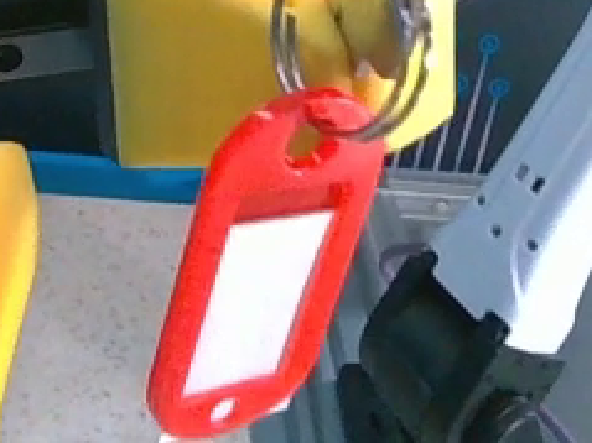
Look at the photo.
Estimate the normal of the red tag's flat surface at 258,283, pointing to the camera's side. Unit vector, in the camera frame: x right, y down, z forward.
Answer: [0.28, 0.66, -0.69]
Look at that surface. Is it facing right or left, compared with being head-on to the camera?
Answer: right
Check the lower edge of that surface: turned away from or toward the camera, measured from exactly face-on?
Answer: away
